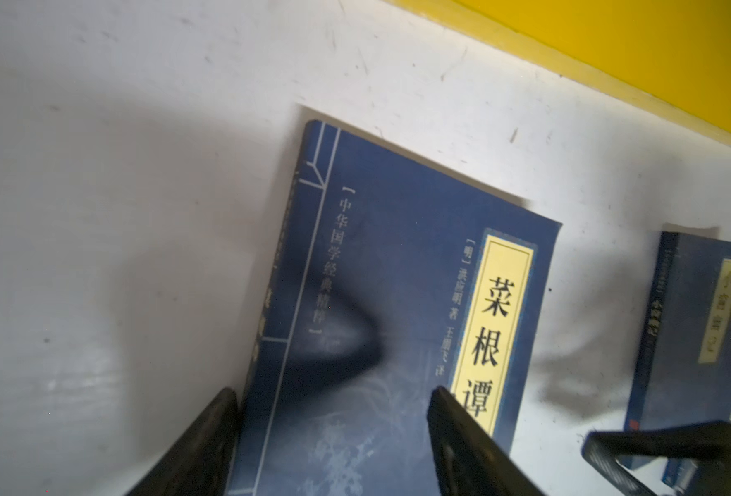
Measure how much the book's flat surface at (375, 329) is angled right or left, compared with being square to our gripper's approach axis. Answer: 22° right
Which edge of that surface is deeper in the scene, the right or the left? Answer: right
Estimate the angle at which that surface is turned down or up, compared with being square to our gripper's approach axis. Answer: 21° up
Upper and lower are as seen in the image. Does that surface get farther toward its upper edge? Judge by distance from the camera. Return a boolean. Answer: false
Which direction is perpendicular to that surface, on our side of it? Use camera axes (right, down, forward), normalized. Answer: [0.47, 0.12, -0.88]
